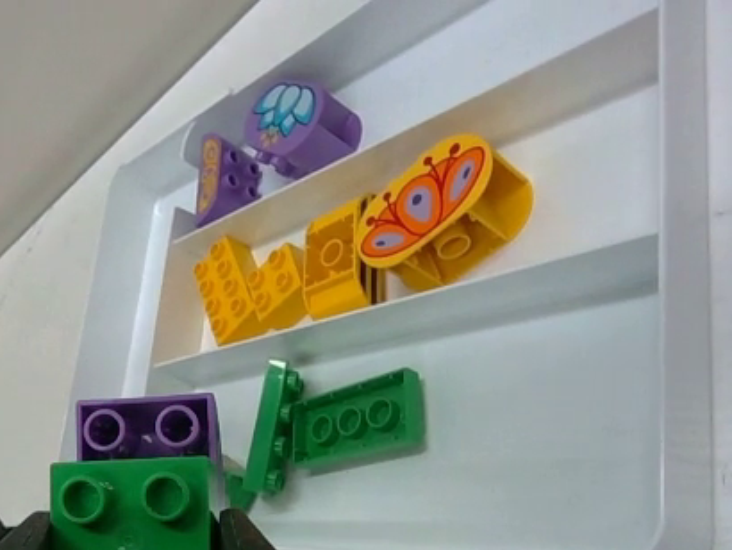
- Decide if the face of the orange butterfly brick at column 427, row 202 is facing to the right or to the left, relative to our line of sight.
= Left
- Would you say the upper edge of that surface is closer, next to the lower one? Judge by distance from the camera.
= No
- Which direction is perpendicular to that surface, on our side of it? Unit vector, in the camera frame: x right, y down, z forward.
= (-0.63, -0.36, -0.69)
